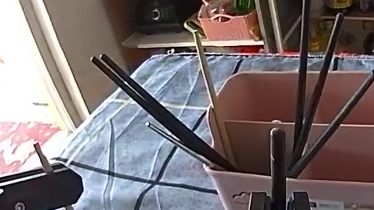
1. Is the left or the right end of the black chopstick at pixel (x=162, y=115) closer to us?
Left.
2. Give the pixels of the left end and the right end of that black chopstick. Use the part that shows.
(x=94, y=55) and (x=232, y=173)
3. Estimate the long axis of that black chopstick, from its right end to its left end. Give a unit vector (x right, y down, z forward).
x=-0.67, y=-0.60, z=-0.45
